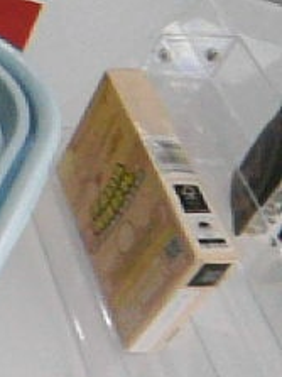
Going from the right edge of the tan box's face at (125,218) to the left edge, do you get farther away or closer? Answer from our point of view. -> Farther away.
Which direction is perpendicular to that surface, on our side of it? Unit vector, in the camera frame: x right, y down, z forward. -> x=-0.85, y=-0.05, z=-0.52
